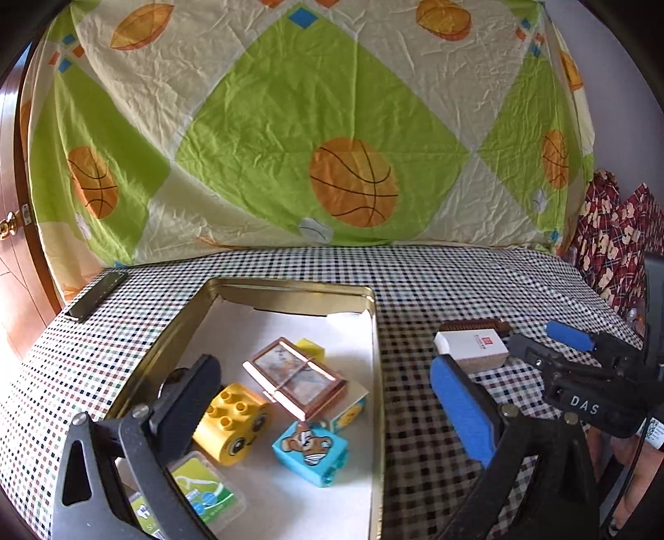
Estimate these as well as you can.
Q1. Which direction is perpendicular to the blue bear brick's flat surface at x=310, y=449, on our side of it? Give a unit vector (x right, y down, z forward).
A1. (0.02, -0.89, -0.45)

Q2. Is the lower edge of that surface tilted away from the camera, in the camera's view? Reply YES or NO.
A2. NO

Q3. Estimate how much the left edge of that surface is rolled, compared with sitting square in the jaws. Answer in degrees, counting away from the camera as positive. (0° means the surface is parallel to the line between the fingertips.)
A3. 0

